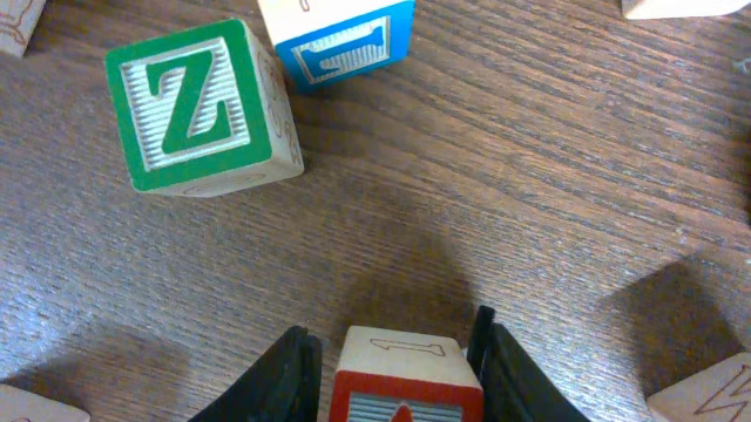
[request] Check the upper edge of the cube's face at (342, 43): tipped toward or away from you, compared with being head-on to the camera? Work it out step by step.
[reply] Normal (right, down, forward): [0.31, 0.95, -0.02]
Result: Toward.
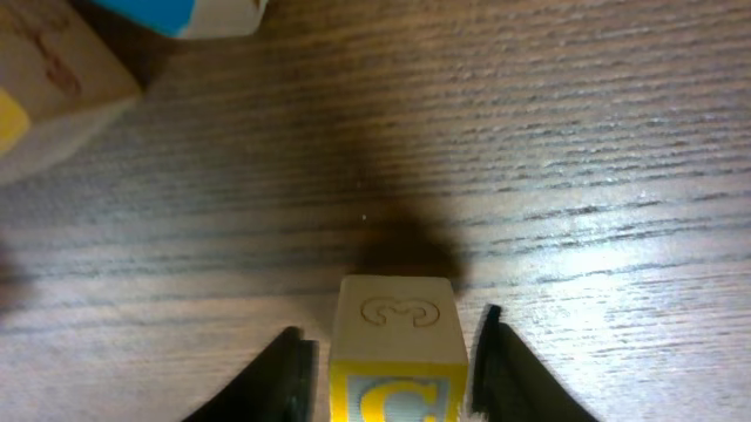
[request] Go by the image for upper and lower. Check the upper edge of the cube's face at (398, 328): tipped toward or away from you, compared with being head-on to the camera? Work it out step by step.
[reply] Normal (right, down, forward): [0.04, -0.87, -0.50]
Result: Away.
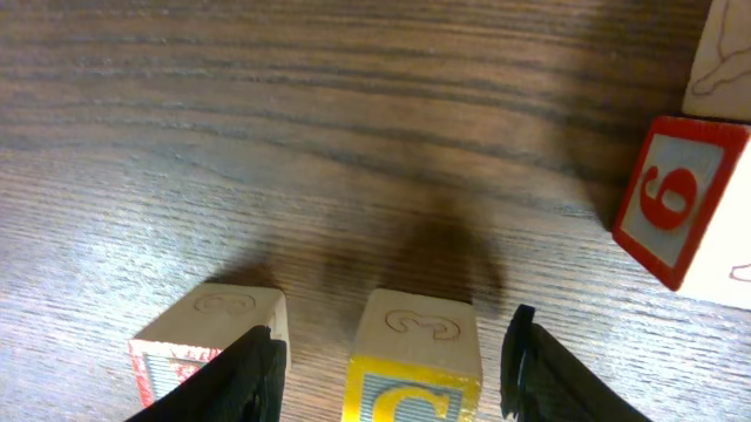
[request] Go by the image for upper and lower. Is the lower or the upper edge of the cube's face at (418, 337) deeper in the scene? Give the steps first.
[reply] Normal (right, down, forward): [0.08, -0.93, -0.36]
Result: Upper.
